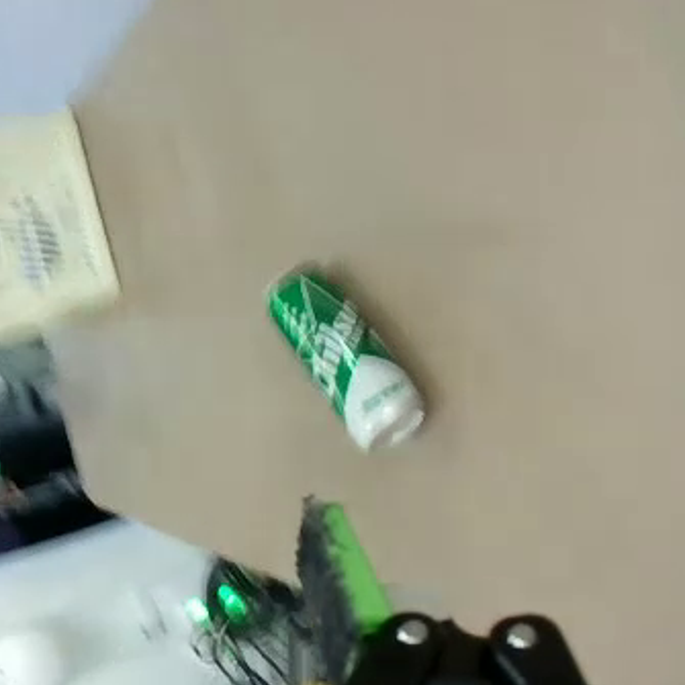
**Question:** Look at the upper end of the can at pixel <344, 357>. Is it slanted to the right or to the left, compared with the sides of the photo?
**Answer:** left

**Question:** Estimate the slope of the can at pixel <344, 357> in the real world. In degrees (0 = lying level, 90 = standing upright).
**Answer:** 1 deg

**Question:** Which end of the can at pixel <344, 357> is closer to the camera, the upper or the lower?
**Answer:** lower

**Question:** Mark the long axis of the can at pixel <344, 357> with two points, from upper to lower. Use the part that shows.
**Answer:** <285, 274> and <402, 441>

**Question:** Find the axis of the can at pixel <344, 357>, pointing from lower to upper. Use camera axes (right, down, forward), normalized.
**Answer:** [-0.53, -0.74, 0.41]

